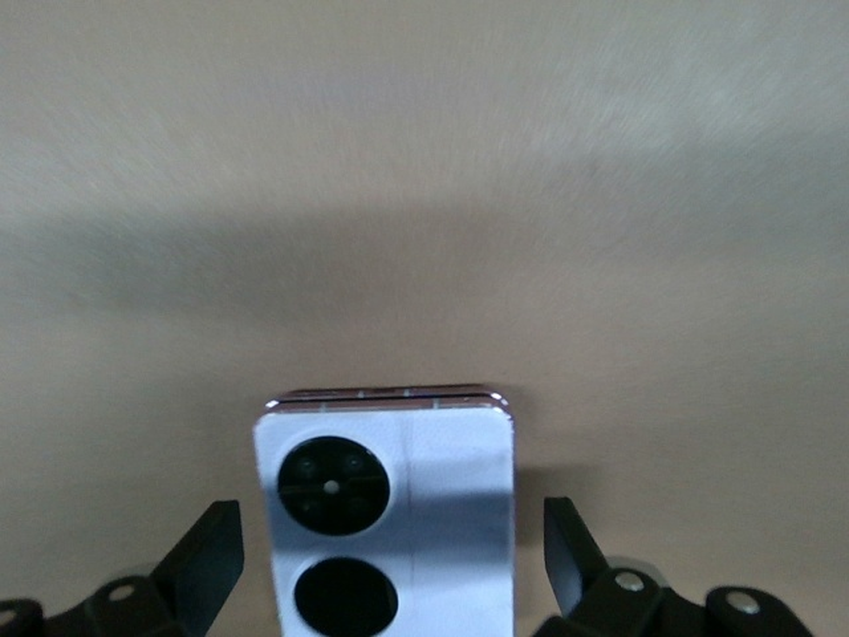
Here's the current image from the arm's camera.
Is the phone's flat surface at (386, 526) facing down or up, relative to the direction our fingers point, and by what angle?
down by 8 degrees
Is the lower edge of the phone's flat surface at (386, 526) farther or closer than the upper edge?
farther
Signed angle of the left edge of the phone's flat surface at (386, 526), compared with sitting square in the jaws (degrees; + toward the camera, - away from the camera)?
1
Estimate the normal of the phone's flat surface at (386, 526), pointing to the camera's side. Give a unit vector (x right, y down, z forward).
[0.03, 0.25, -0.97]
